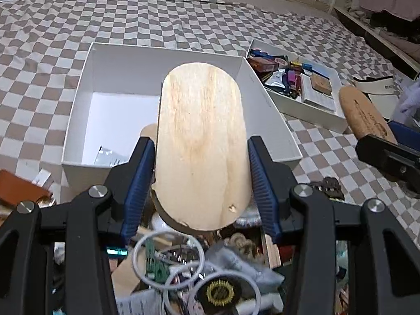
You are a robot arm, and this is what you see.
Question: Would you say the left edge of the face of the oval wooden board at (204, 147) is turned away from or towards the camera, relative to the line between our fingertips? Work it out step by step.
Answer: Normal (right, down, forward): [0.21, -0.35, -0.91]
Line between the fingertips: [1.00, -0.01, 0.06]
Result: Towards.

